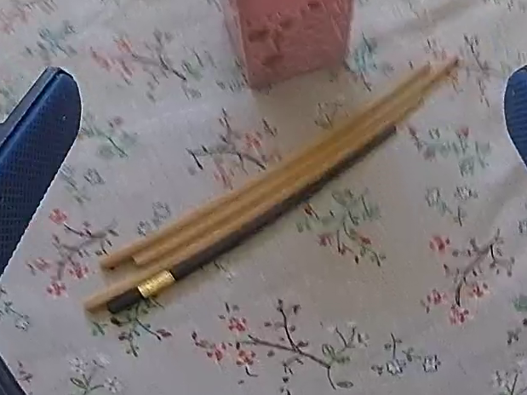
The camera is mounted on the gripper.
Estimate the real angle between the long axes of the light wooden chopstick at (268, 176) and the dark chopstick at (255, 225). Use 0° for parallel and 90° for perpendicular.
3°
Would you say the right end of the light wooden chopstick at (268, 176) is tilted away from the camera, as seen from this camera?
Yes
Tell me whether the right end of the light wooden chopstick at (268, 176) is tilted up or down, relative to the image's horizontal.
Up
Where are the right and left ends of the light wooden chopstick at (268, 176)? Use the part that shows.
(428, 68) and (99, 266)
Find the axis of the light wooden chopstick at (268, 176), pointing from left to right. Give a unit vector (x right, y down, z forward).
(0.84, -0.53, 0.14)
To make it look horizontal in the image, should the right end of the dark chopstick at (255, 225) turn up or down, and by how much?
Turn it down by 33°
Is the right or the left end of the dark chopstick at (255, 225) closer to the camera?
Left
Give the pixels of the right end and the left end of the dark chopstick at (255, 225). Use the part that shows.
(396, 125) and (106, 310)
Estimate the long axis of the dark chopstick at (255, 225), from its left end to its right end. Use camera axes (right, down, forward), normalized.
(0.81, -0.56, 0.18)
